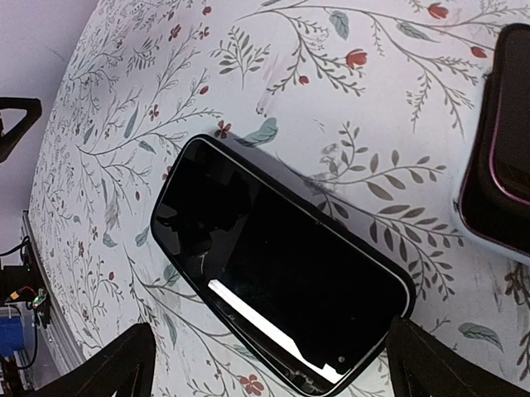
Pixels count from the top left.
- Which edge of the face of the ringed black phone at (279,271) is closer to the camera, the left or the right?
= the right edge
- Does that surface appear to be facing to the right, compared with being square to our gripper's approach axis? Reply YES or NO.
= NO
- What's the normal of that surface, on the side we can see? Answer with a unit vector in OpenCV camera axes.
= [-0.52, -0.12, -0.84]
